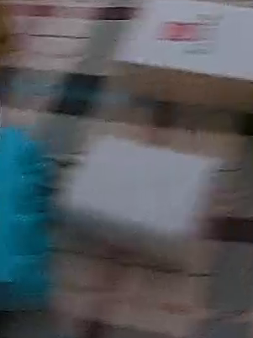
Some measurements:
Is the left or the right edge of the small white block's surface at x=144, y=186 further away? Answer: The left edge
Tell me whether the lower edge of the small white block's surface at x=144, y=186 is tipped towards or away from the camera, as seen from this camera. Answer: Towards the camera
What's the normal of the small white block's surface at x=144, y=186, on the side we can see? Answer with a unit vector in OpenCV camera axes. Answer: [-0.21, -0.51, -0.83]
